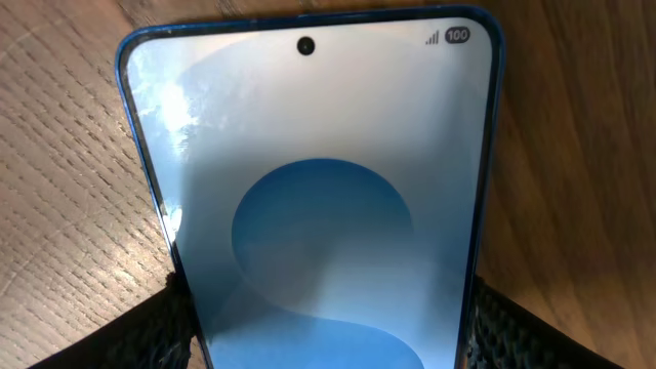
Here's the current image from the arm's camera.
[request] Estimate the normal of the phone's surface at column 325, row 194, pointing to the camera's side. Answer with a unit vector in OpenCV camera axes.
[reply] (0.02, 0.39, -0.92)
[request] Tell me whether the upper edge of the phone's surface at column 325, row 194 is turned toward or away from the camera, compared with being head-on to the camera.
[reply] Toward the camera
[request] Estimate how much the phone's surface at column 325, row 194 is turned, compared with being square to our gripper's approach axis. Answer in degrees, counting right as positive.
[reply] 1
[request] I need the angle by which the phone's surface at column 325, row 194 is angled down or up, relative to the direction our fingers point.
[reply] 3 degrees up
